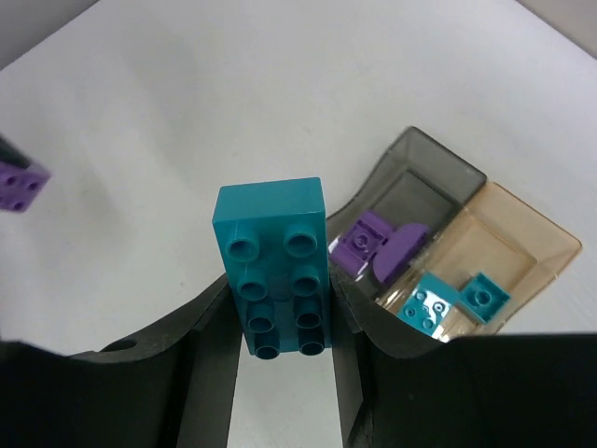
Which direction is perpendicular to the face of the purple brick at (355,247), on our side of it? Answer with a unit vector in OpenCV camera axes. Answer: [-0.13, -0.33, -0.94]
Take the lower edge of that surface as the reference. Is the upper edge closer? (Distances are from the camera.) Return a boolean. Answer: false
